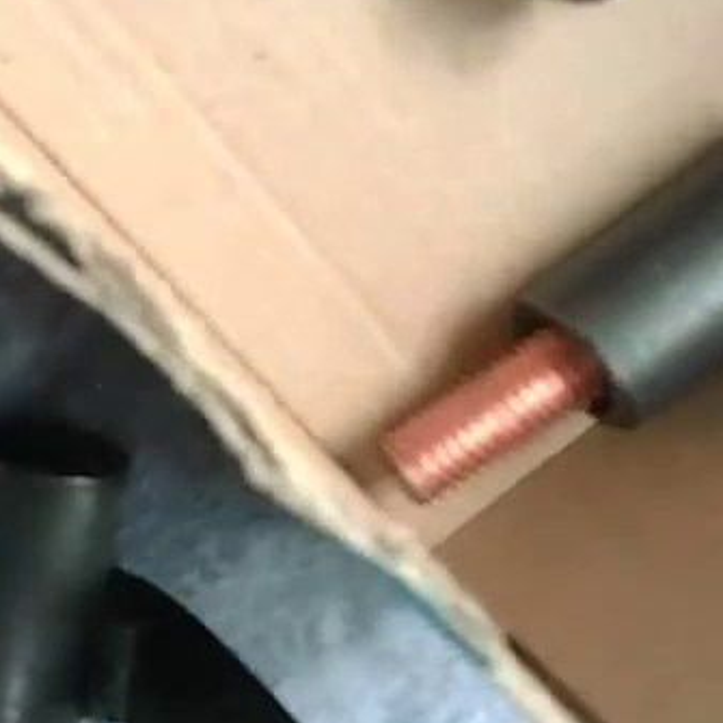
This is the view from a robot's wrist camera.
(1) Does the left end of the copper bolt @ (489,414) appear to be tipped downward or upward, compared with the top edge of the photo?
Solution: Downward
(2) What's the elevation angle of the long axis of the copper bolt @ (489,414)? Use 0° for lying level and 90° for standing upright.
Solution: 2°
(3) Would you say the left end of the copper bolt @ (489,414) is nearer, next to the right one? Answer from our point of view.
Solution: Yes
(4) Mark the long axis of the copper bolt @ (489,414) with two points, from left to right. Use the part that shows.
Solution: (397,474) and (588,349)
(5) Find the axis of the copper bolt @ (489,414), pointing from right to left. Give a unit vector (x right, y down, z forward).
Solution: (-0.81, 0.58, -0.10)
